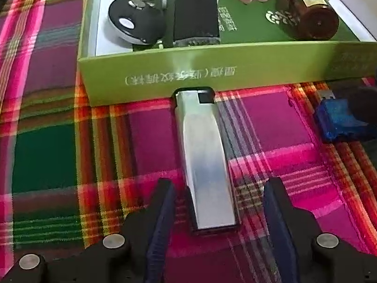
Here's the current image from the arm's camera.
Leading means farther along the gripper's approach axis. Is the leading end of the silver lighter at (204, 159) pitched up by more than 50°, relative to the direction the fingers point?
no
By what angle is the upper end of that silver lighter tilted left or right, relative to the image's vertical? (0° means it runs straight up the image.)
10° left
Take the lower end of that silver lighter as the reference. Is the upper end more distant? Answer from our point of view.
yes
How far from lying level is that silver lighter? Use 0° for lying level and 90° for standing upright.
1°
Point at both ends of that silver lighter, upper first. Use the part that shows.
(192, 86) and (218, 231)
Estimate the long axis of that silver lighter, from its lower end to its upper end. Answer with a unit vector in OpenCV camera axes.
(-0.12, -0.86, 0.49)
